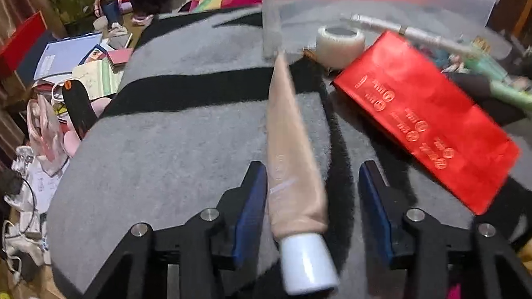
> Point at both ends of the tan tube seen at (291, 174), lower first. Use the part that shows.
(311, 292) and (277, 53)
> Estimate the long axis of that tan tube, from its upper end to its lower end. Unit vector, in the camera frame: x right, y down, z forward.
[0.05, 0.82, -0.56]
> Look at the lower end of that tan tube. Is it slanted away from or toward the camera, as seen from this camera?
Toward.
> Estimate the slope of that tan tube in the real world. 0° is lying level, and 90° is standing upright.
2 degrees.
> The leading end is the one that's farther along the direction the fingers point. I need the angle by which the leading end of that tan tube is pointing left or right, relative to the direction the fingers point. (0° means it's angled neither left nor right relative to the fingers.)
11 degrees left.
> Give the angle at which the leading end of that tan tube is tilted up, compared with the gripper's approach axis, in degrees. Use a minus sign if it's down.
31
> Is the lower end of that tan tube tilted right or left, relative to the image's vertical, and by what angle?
8 degrees right.
